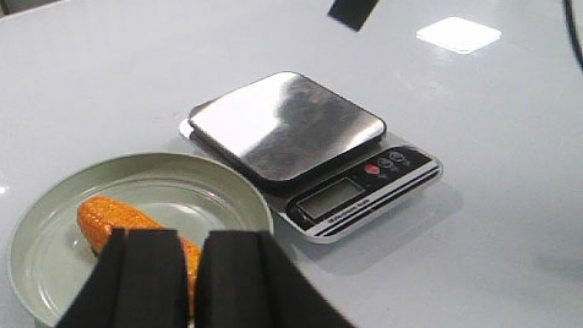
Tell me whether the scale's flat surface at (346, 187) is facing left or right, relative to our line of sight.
right
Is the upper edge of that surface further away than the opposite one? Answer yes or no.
yes
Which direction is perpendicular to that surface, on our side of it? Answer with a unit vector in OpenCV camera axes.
(0.10, -0.73, -0.67)
